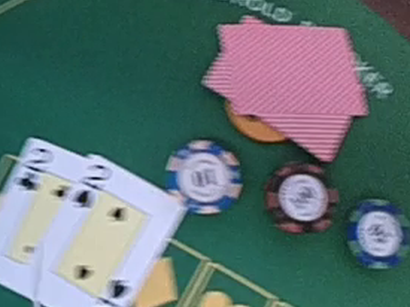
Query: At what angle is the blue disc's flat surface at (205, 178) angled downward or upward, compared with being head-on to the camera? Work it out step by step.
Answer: Normal (right, down, forward): x=0.12, y=-0.28, z=-0.95
Result: 14° up
